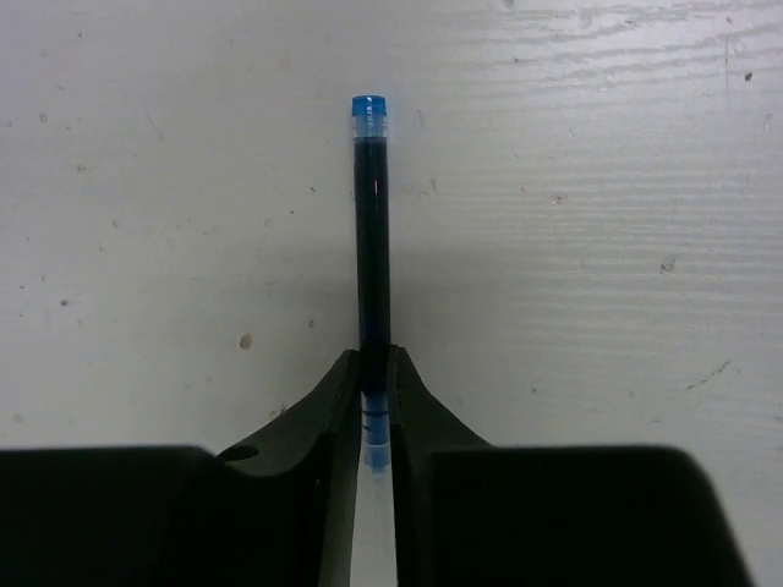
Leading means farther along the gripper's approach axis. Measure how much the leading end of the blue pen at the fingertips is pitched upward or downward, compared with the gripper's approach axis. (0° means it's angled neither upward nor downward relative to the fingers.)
up by 50 degrees
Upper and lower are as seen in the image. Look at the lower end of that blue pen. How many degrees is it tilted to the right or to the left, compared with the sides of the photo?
right by 1 degree
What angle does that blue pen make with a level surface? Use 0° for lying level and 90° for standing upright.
3 degrees
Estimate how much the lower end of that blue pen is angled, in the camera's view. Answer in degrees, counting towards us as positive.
-10
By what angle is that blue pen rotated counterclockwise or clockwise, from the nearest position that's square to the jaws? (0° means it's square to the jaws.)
0 degrees
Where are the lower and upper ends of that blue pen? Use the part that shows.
(x=378, y=472) and (x=369, y=95)
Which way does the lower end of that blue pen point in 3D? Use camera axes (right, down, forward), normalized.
(0.02, 0.99, 0.17)
